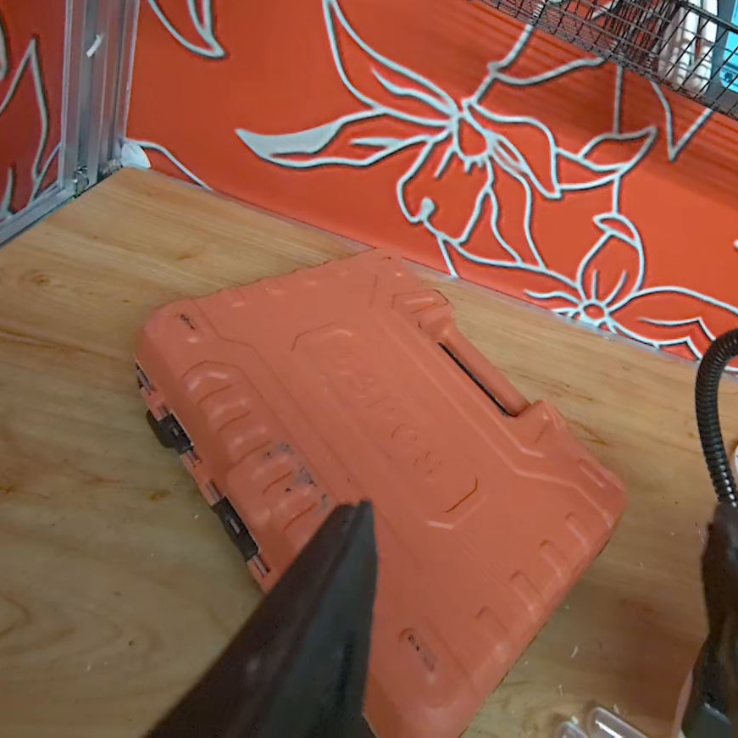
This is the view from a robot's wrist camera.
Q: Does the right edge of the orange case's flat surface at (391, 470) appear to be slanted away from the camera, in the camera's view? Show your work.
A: Normal (right, down, forward): [0.24, -0.69, -0.68]
Result: Yes
